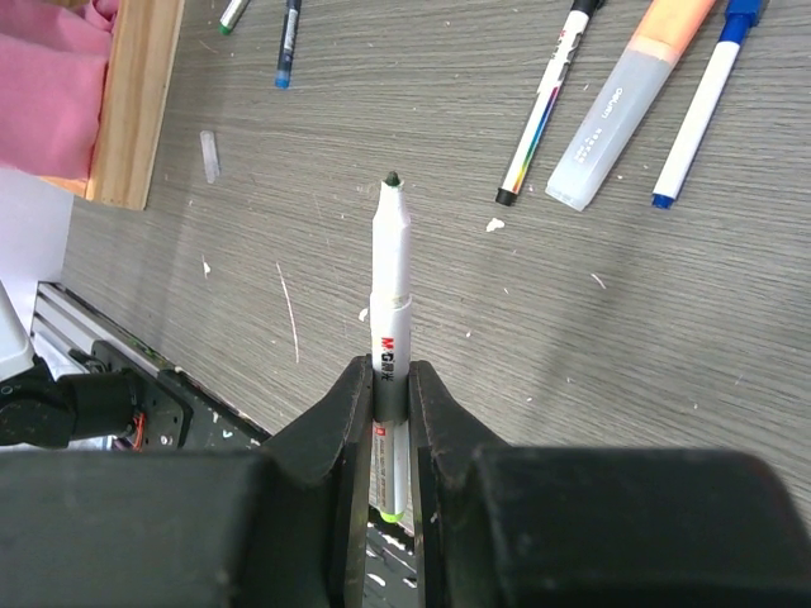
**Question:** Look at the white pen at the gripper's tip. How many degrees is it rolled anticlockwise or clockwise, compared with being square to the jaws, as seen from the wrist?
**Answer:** 1 degree clockwise.

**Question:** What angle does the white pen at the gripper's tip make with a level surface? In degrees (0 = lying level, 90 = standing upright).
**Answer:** 30 degrees.

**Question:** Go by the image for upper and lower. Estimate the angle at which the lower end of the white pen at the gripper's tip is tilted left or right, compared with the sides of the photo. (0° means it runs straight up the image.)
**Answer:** 0 degrees.

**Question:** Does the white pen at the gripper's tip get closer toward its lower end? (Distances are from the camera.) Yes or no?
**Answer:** No.

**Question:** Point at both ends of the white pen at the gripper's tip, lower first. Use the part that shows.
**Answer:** (391, 522) and (392, 172)

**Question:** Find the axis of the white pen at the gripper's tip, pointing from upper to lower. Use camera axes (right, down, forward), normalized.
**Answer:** x=-0.02, y=0.81, z=0.59

